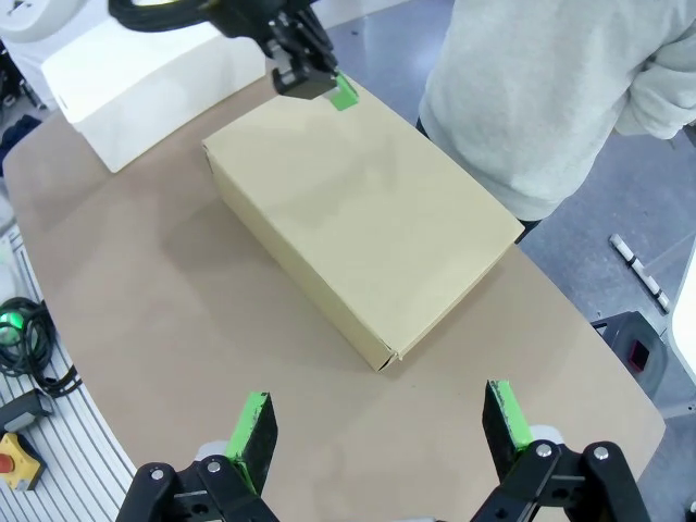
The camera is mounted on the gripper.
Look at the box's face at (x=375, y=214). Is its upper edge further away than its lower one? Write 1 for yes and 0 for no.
1

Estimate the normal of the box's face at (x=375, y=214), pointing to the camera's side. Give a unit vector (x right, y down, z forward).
[0.06, -0.39, -0.92]

